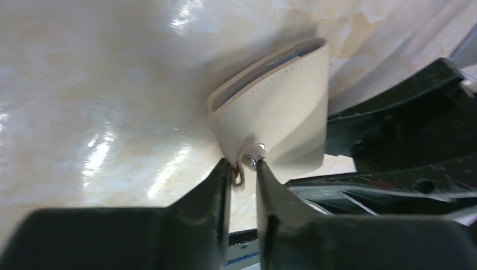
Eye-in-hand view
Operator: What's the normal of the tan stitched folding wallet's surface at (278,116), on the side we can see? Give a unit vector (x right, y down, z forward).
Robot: x=0.43, y=0.58, z=-0.70
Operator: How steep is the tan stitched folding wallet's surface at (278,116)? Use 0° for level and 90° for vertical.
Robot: 10°
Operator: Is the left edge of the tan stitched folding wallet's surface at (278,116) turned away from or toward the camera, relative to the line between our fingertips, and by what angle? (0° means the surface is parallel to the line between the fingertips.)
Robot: toward the camera by 26°
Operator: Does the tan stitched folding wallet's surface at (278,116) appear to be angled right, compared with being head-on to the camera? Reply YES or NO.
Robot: YES
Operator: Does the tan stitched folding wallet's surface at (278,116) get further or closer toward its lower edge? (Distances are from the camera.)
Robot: further
